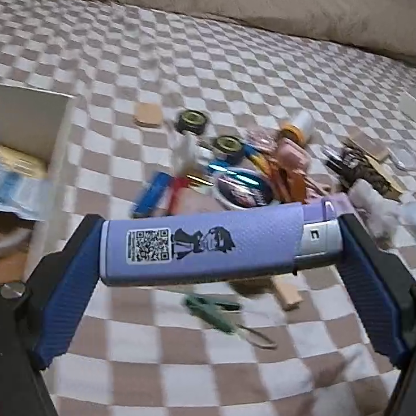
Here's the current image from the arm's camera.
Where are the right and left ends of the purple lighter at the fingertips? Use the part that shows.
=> (x=356, y=226) and (x=97, y=254)
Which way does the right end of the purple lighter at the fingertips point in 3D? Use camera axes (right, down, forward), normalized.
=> [1.00, -0.10, 0.01]
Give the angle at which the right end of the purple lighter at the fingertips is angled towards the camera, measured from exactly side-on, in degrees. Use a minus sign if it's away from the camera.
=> -3
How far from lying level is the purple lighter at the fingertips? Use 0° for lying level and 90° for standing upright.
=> 16 degrees.
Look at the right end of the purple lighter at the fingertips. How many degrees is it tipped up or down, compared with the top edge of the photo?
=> Up by 6 degrees.
